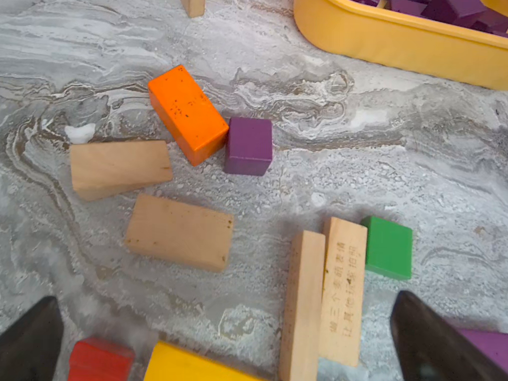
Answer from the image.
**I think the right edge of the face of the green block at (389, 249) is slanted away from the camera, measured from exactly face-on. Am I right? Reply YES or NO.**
YES

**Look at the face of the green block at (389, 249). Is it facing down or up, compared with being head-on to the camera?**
up

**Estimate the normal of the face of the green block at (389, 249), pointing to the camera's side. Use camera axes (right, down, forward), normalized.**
[0.17, -0.27, -0.95]

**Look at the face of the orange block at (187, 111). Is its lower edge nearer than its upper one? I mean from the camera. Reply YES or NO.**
YES

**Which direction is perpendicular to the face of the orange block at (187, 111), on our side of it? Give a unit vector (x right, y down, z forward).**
[0.16, -0.27, -0.95]

